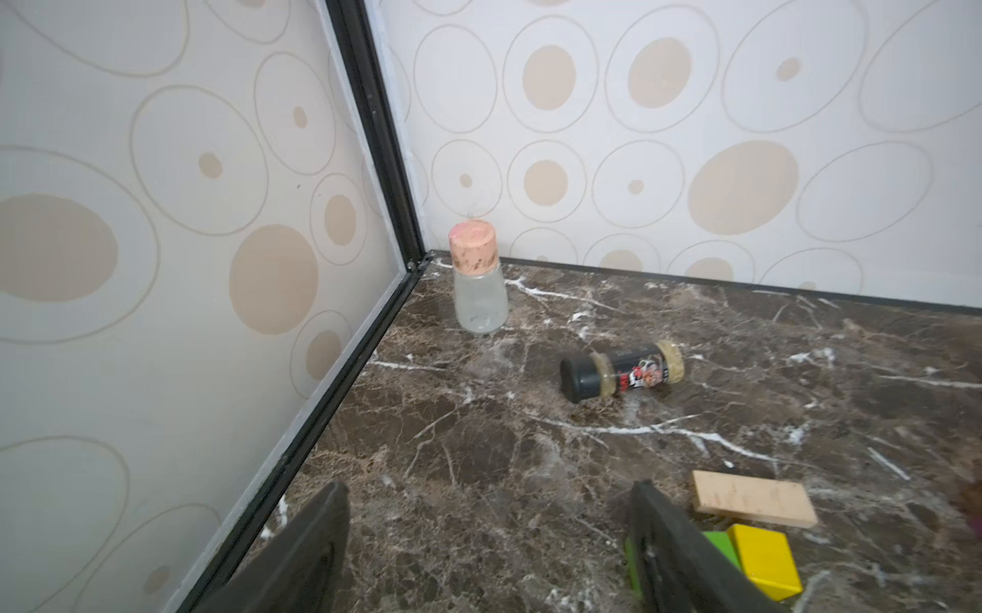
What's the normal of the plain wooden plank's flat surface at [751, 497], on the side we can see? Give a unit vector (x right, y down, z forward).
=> [-0.09, -0.71, -0.70]
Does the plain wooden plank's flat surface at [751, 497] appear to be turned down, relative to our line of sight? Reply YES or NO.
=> NO
